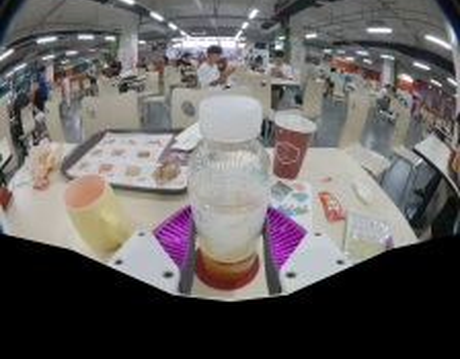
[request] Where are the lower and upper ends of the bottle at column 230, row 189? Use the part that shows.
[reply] column 231, row 280 and column 229, row 97
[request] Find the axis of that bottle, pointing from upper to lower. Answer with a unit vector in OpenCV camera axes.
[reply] (0.01, 0.86, 0.51)
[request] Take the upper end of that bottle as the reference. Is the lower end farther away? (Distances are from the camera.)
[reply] Yes
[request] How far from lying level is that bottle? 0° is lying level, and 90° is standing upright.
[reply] 84°
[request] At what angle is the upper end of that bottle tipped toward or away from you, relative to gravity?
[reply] Away by 5°
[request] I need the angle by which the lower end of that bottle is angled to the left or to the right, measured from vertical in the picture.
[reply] Right by 1°
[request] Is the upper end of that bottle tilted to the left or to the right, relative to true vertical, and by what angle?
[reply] Left by 4°
